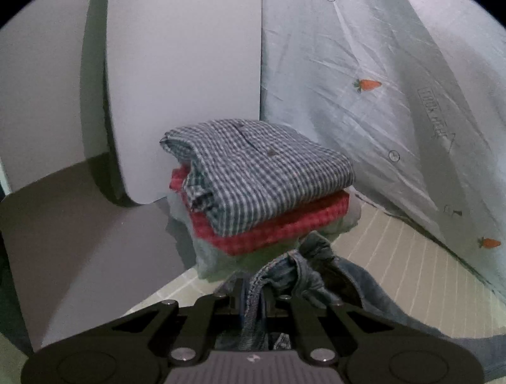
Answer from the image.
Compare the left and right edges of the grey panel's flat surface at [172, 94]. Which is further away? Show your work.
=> Normal (right, down, forward): x=0.74, y=0.33, z=-0.58
Result: right
